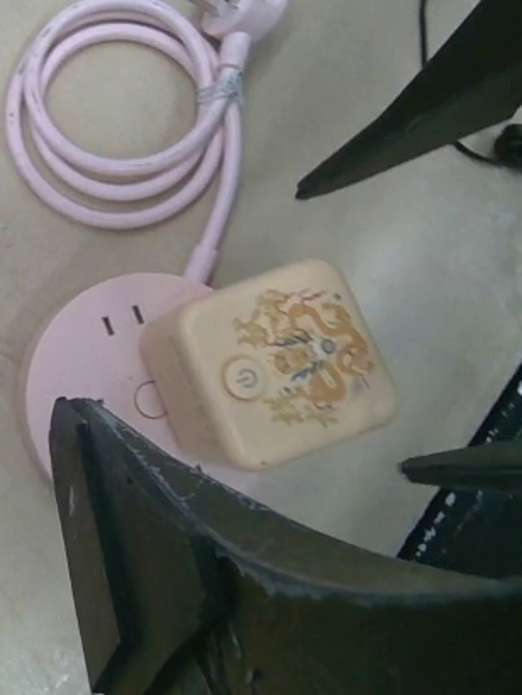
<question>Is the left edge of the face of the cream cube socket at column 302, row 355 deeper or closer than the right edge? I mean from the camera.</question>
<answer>closer</answer>
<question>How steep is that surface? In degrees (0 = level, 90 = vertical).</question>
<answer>3°</answer>
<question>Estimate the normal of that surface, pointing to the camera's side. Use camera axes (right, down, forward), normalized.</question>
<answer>x=0.37, y=-0.08, z=-0.93</answer>
